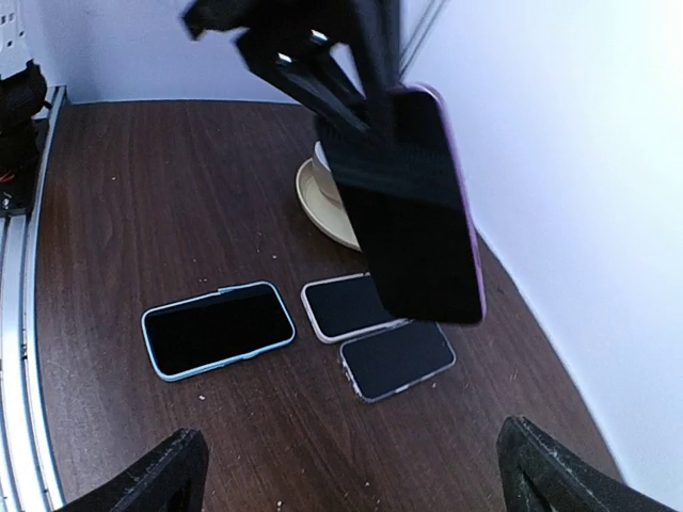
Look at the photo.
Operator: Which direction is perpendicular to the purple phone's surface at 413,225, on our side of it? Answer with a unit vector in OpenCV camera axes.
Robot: x=-0.46, y=0.63, z=-0.63
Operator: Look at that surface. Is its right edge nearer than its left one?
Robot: yes
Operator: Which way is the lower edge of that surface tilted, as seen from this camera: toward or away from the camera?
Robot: away
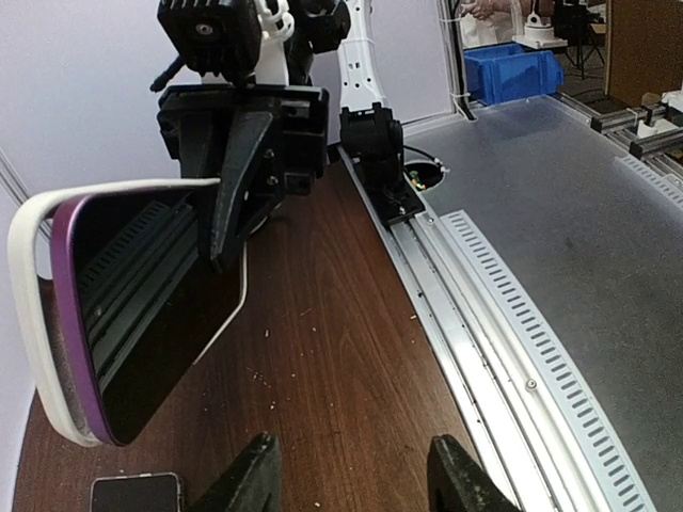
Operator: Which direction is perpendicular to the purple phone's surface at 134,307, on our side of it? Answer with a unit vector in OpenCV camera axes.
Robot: x=1.00, y=0.04, z=0.00
